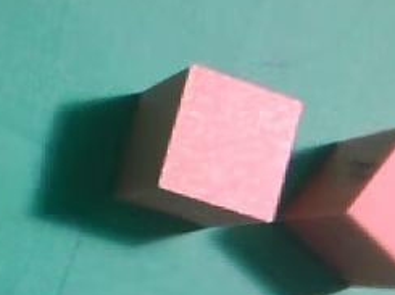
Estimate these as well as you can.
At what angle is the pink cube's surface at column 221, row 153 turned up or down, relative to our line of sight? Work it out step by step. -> Normal (right, down, forward): [0.42, -0.17, -0.89]
Result: 10° up
